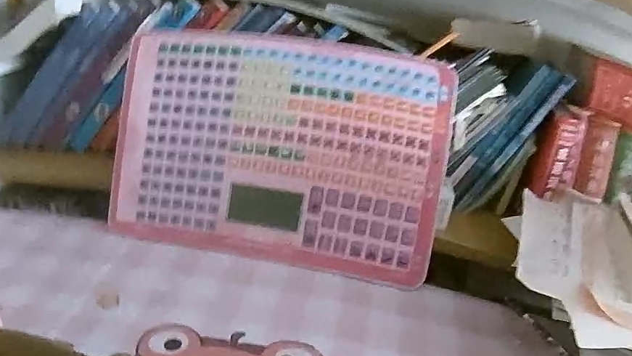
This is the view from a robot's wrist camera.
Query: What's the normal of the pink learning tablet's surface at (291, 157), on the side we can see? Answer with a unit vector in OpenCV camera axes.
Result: x=-0.09, y=-0.06, z=-0.99
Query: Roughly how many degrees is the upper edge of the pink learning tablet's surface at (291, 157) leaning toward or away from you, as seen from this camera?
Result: Away from me by 6 degrees.
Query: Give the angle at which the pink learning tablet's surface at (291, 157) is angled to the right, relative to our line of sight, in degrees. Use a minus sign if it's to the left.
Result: -8
